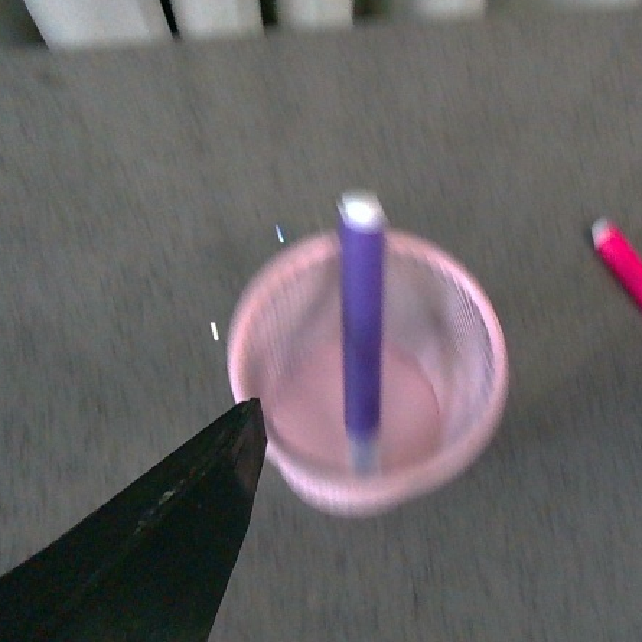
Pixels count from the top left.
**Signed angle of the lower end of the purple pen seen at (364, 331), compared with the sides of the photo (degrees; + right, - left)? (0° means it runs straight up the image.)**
-1

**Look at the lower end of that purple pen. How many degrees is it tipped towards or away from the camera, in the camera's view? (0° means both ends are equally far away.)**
away by 40°

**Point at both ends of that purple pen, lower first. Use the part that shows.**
(361, 474) and (366, 192)

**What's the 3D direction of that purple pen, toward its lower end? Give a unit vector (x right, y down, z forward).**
(0.03, 0.81, 0.59)

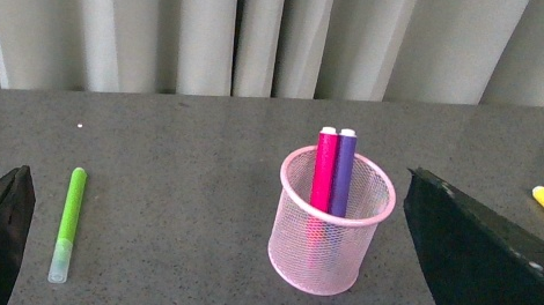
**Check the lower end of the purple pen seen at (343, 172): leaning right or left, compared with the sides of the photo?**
left

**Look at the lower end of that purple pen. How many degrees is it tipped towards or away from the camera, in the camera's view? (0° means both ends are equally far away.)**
away by 6°

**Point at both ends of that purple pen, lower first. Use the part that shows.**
(336, 215) and (349, 129)

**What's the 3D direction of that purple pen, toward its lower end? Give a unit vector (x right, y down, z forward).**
(-0.15, 0.98, 0.10)

